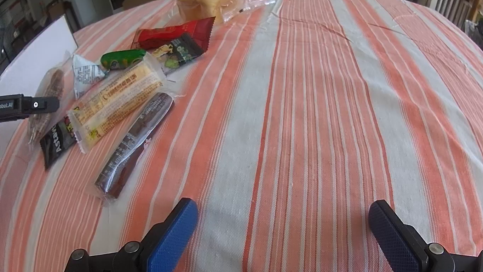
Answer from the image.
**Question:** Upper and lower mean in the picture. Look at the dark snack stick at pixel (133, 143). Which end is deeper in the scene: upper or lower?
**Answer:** upper

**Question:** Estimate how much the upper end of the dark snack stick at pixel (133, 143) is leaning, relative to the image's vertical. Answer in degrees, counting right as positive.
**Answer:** 32

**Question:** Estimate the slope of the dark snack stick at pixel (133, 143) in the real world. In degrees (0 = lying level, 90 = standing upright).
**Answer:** 1°

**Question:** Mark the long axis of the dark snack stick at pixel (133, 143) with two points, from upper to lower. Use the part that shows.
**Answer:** (167, 94) and (105, 195)

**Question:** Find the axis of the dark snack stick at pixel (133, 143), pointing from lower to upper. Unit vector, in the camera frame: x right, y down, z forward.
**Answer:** x=0.33, y=-0.78, z=0.54

